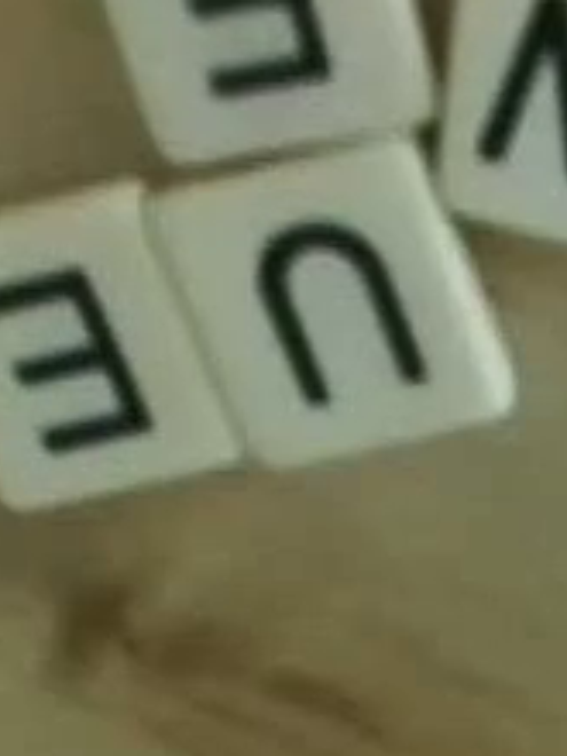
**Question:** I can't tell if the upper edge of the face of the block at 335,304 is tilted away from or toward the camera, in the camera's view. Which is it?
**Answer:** toward

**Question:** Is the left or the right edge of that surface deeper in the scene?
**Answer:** left

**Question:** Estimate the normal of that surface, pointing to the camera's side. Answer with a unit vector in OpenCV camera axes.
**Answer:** [-0.30, 0.37, -0.88]

